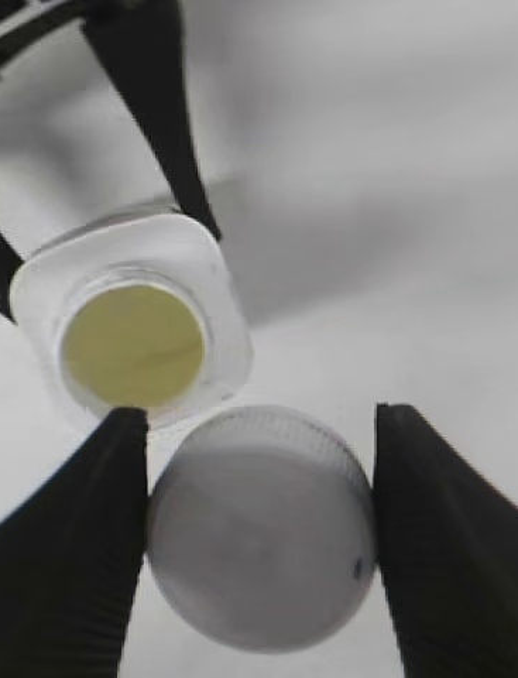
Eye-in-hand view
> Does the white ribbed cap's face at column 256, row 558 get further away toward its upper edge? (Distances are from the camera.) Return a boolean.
False
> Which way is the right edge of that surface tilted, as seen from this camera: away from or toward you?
Toward
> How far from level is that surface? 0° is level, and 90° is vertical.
10°
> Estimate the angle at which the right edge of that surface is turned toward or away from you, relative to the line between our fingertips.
Toward by 9°
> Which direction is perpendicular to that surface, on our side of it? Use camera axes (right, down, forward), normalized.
x=-0.14, y=0.23, z=-0.96
